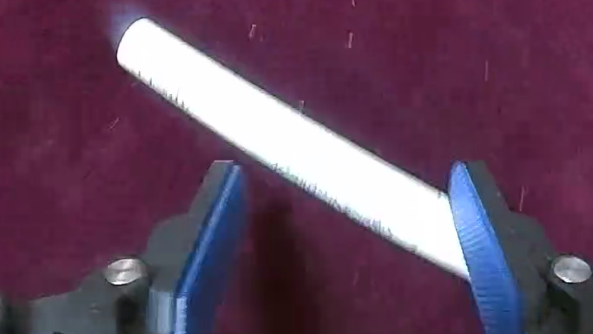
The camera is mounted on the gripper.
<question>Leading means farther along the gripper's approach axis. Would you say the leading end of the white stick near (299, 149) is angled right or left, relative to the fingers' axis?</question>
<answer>Left.</answer>
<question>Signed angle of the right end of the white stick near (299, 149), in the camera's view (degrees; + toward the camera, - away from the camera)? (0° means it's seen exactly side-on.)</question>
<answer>13</answer>
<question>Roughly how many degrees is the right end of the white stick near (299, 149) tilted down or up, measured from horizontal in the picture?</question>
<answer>Down by 32 degrees.</answer>
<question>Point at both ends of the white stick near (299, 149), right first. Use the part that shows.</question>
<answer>(480, 255) and (125, 31)</answer>
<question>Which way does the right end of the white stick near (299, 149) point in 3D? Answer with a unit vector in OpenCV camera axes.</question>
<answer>x=0.83, y=0.53, z=-0.18</answer>
